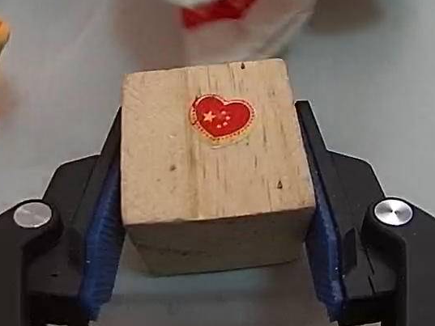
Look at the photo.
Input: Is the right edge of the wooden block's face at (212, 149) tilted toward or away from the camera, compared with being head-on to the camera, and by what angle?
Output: toward by 6°
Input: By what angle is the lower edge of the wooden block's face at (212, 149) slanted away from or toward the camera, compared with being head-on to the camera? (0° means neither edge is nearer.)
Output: toward by 27°
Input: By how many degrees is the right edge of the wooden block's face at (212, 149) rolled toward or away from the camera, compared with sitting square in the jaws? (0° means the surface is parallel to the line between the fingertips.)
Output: toward by 5°
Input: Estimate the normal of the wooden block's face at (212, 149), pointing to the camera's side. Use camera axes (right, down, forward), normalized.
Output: x=-0.08, y=-0.42, z=-0.90
